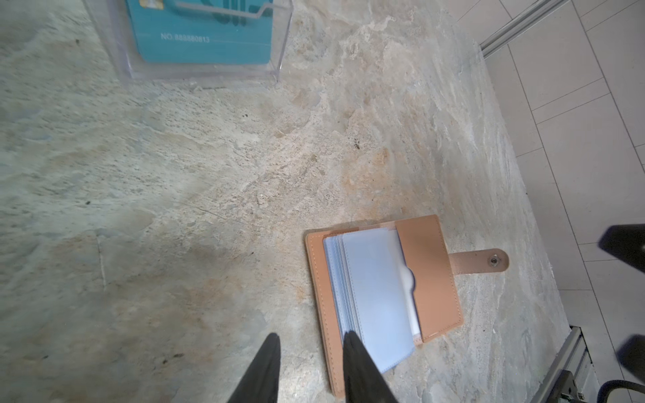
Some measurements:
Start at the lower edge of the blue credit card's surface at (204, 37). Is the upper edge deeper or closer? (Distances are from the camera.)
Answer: Closer
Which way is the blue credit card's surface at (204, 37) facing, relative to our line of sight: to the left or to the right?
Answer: To the right
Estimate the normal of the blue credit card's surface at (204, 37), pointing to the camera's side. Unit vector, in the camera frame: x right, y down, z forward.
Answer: x=0.68, y=0.60, z=-0.42
